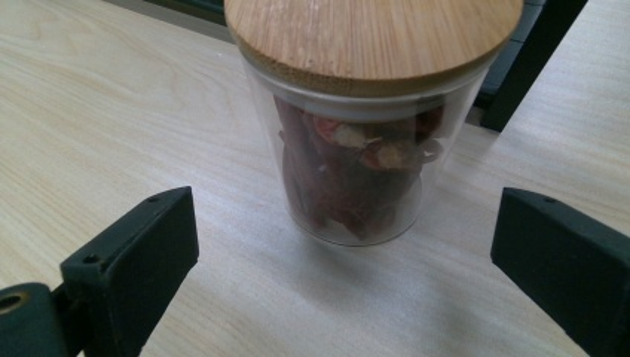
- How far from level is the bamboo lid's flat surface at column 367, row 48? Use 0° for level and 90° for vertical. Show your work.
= Normal (right, down, forward): x=-0.05, y=-0.52, z=-0.85
Up: x=-0.06, y=-0.54, z=-0.84
Result: 2°
